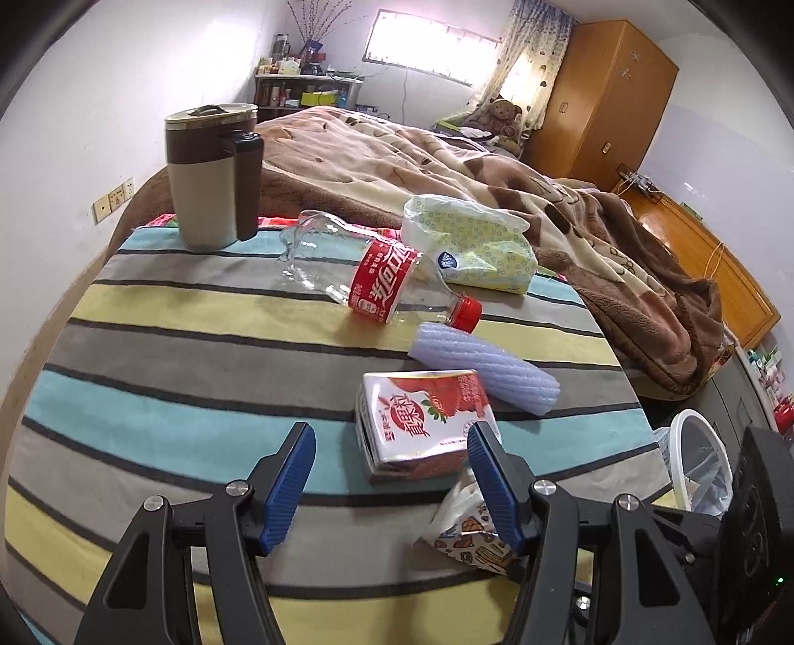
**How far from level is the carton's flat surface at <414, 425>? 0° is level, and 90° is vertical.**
5 degrees

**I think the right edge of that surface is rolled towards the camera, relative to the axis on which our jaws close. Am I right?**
no

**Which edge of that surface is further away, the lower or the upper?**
upper

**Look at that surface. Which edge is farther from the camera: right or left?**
right

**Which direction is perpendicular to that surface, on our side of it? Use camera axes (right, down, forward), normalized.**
(0.32, -0.66, -0.68)

